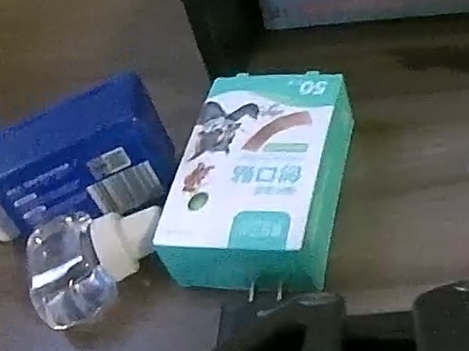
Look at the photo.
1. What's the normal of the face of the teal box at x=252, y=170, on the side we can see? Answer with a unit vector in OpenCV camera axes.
x=-0.32, y=-0.65, z=-0.69
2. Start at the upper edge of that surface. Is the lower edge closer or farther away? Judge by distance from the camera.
closer
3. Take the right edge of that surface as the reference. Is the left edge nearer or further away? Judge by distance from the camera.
further away
